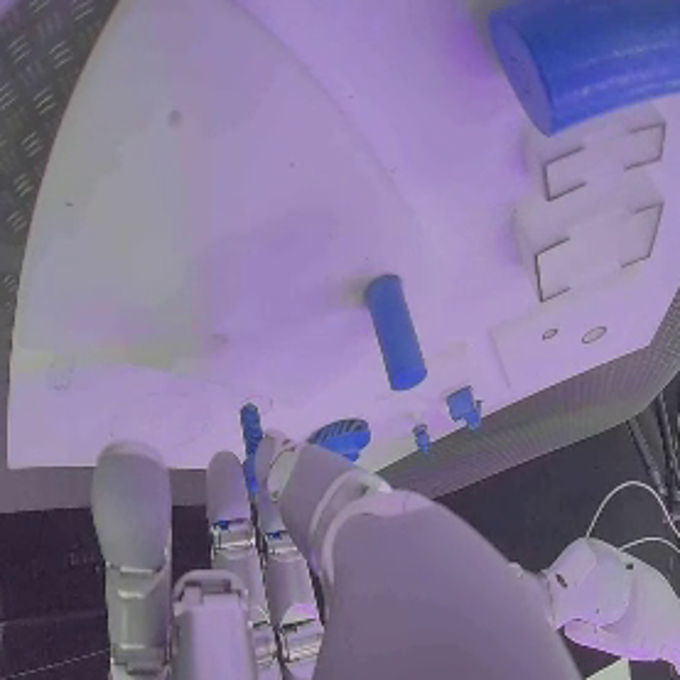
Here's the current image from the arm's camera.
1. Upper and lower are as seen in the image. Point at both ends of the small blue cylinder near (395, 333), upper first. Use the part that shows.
(377, 278) and (412, 387)
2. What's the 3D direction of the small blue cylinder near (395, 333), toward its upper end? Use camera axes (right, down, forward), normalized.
x=-0.25, y=-0.78, z=0.58
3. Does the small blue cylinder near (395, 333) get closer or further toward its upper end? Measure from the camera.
further
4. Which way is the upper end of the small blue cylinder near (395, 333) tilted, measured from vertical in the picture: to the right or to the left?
left
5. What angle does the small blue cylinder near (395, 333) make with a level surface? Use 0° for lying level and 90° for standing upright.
86°
